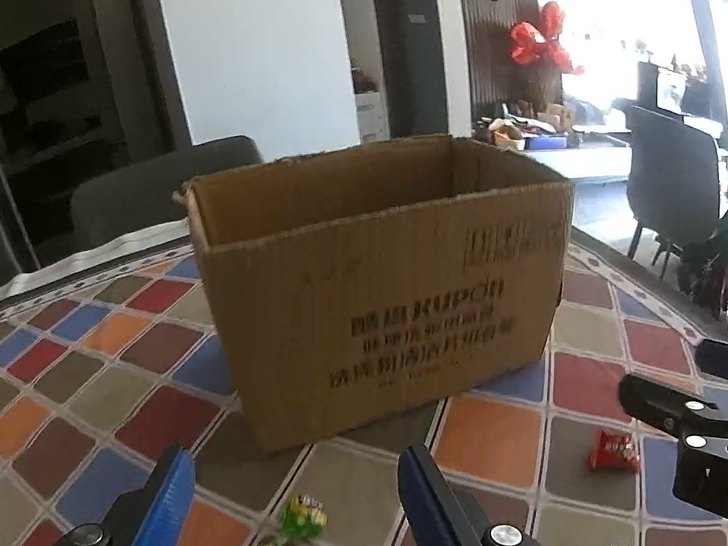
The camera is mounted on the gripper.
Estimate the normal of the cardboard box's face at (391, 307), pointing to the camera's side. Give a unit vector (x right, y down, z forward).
(0.37, 0.45, -0.81)

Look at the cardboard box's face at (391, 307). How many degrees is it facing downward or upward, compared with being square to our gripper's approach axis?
22 degrees down

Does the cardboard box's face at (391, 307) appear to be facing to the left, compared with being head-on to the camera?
Nope

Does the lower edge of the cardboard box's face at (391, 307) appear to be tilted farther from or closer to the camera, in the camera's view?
Farther

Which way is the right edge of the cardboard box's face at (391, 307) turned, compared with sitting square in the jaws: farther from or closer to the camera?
Farther

